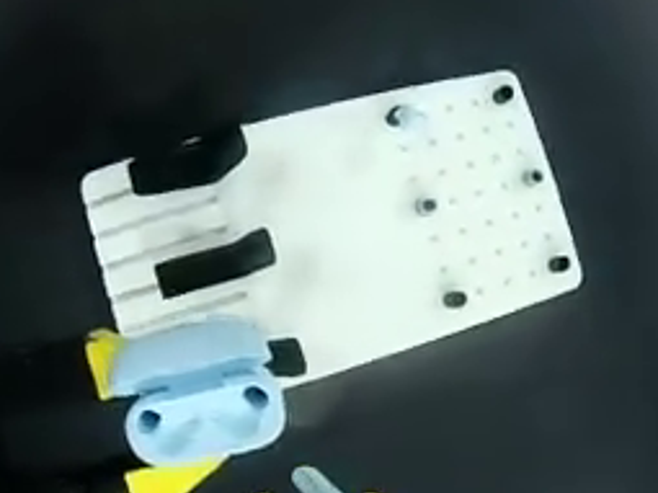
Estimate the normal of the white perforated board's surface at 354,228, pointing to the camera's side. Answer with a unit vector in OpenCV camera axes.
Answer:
x=0.14, y=-0.12, z=-0.98
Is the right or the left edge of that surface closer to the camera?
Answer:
Left
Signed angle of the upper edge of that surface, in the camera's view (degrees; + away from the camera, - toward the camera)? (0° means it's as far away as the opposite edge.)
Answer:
9
